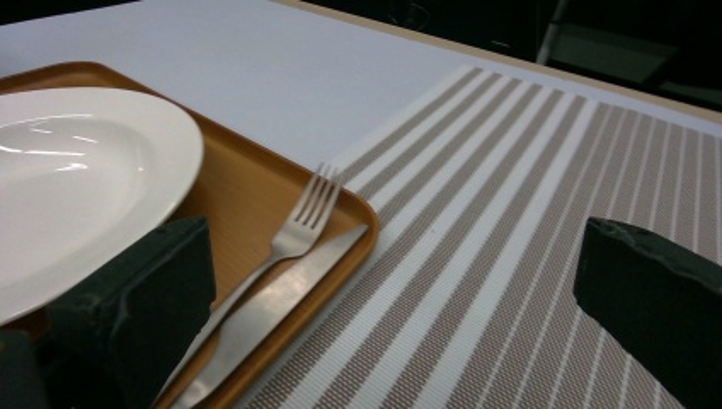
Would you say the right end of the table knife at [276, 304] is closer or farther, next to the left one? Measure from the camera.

Farther.

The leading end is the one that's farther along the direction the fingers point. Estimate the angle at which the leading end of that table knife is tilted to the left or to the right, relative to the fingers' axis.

37 degrees right.

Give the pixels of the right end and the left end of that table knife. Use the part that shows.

[360, 220] and [173, 406]

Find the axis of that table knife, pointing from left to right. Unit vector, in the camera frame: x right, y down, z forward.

(0.56, -0.54, 0.63)

